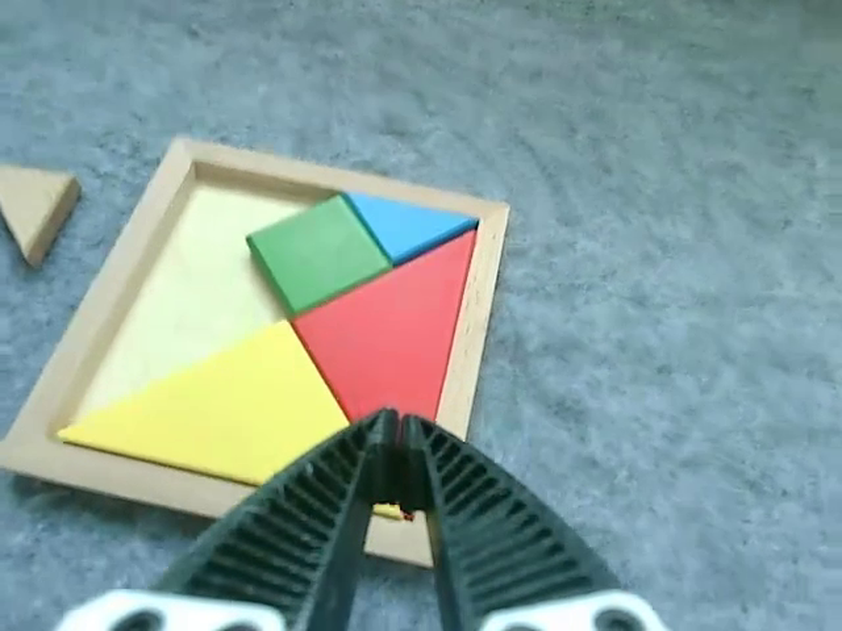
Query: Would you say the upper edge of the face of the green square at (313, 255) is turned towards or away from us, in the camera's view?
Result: Away.
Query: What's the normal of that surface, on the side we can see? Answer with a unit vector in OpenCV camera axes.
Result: [0.05, -0.49, -0.87]
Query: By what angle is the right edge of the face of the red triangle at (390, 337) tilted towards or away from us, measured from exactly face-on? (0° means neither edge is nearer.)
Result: 0 degrees.
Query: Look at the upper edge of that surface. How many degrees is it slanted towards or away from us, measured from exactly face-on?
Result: Away by 26 degrees.
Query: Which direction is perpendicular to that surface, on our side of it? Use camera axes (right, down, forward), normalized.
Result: [0.05, -0.47, -0.88]
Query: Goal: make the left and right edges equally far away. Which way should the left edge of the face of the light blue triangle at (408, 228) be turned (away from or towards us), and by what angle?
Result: Turn it away from us by 3 degrees.
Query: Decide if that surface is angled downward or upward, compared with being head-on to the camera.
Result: Up.
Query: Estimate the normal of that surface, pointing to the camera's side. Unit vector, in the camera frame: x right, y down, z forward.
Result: [0.06, -0.50, -0.86]
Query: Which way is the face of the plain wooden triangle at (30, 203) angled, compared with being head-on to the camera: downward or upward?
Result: Up.
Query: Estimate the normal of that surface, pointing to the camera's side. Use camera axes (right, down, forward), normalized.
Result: [0.07, -0.48, -0.87]
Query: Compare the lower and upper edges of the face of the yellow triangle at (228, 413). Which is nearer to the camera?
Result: Lower.
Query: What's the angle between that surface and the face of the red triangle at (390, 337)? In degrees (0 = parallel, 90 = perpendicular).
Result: 0 degrees.
